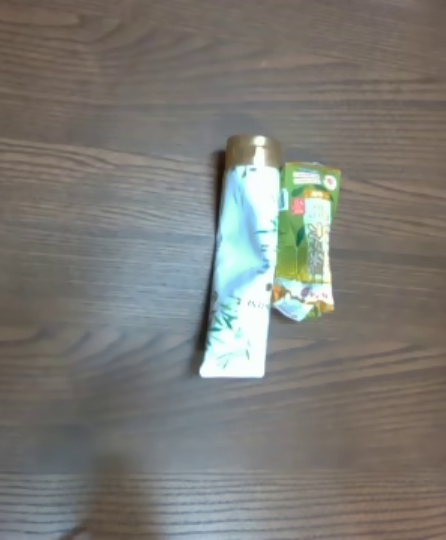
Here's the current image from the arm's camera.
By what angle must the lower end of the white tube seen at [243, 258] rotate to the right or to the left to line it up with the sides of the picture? turn it 5 degrees right
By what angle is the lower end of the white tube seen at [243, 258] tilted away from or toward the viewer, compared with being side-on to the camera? 6 degrees toward
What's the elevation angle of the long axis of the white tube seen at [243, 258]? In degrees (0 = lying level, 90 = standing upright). 2 degrees
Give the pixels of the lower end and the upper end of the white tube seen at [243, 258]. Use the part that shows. [232, 380] and [254, 135]
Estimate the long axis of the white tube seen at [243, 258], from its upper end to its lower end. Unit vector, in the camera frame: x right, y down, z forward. (-0.09, 0.99, -0.07)
